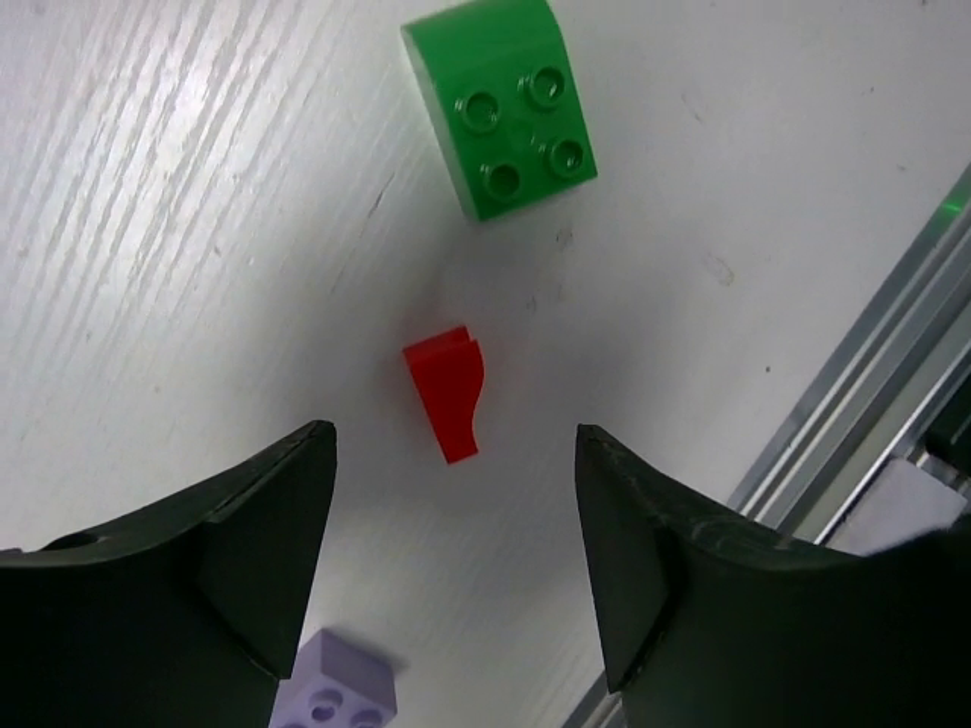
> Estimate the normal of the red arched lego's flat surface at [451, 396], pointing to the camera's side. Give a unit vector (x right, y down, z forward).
x=0.24, y=0.31, z=-0.92
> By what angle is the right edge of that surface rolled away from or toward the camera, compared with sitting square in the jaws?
away by 14°
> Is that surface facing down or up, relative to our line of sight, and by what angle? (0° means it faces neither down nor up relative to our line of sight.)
down by 22°
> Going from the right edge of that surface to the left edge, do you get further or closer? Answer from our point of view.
closer
